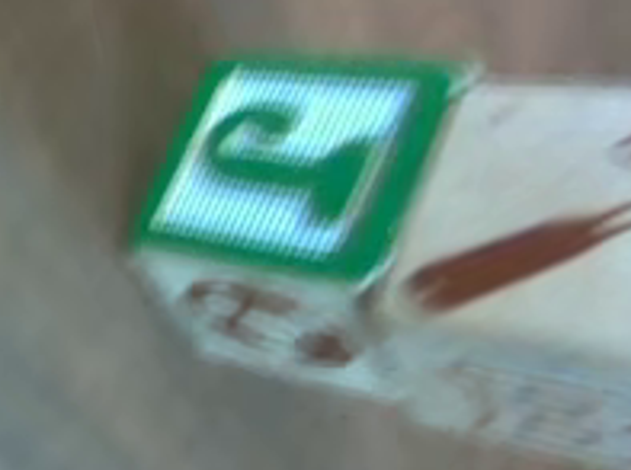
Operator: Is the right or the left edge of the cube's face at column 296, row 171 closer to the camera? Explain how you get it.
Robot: Normal (right, down, forward): x=-0.21, y=-0.52, z=-0.83
Result: Right.
